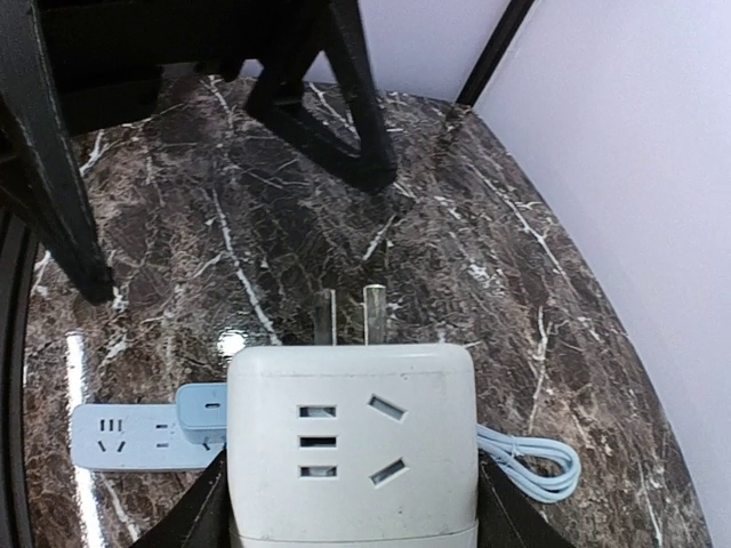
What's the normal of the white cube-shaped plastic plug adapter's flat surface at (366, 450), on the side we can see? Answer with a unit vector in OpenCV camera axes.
(0.07, -0.32, -0.94)
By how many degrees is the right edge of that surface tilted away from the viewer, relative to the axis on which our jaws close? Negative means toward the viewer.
3
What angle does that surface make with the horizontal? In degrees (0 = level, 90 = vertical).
24°
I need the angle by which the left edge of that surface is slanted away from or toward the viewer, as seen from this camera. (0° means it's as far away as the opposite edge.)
toward by 4°
